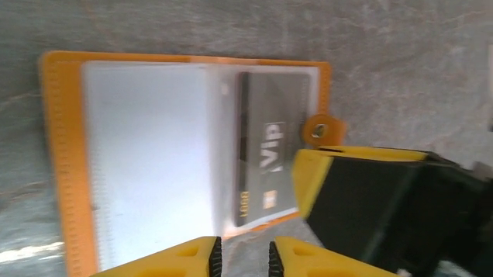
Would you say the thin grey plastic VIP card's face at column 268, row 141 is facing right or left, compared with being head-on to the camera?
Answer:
right
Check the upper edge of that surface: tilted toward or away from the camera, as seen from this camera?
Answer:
toward
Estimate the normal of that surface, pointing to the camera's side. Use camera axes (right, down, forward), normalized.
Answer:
x=0.60, y=0.21, z=-0.77
